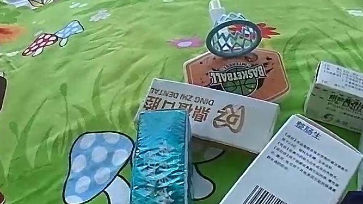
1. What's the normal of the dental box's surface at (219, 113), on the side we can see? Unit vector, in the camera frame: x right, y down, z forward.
[-0.27, -0.47, -0.84]
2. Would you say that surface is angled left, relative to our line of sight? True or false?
true
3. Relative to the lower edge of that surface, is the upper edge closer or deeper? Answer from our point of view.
deeper
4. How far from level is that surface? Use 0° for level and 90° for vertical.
20°
